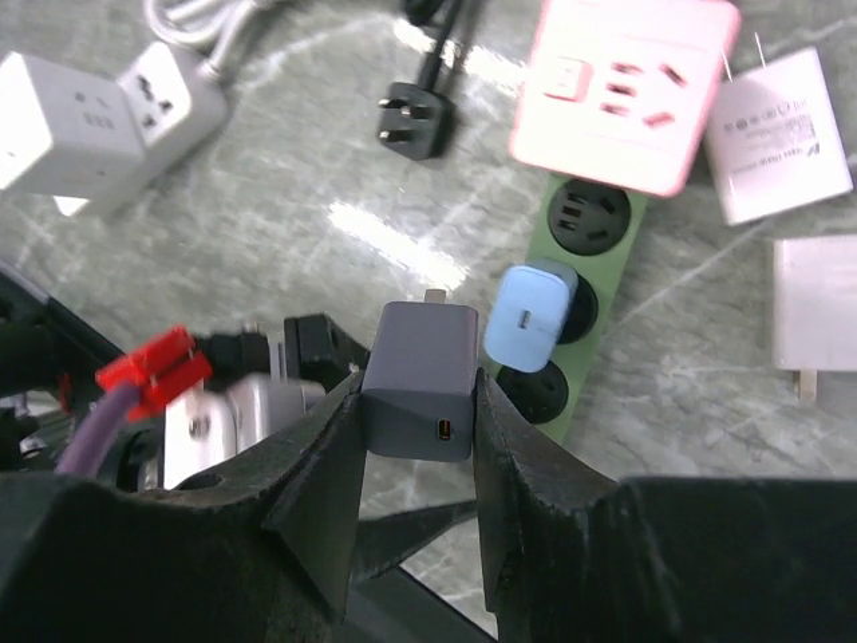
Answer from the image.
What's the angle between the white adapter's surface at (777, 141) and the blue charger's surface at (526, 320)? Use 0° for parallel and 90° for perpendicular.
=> 1 degree
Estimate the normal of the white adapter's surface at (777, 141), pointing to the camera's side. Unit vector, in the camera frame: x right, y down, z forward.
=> [-0.41, 0.19, -0.89]
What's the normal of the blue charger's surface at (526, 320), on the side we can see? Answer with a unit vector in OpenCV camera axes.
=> [-0.41, 0.17, -0.89]
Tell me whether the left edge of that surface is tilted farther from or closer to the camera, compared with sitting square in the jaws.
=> farther from the camera
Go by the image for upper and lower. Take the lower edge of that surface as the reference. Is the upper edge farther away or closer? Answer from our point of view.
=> closer
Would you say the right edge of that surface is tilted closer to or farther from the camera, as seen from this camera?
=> closer to the camera
